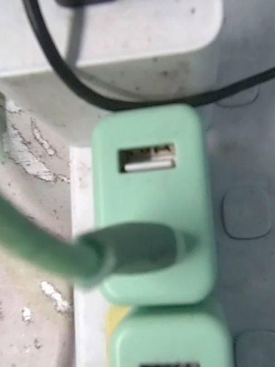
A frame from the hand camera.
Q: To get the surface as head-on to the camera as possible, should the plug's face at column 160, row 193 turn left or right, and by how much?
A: turn it right by 3°
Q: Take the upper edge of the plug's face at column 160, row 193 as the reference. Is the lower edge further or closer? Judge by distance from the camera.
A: closer
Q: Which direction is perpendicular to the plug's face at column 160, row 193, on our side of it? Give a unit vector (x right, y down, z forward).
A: x=-0.11, y=-0.19, z=-0.98
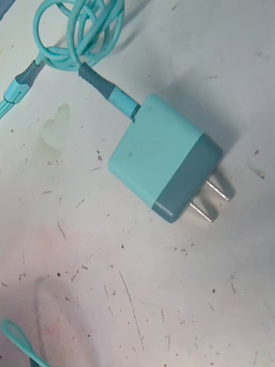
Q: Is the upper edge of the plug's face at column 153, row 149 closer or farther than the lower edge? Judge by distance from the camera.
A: farther
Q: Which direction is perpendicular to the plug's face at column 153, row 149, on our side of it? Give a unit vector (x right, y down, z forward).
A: x=-0.35, y=-0.08, z=-0.93
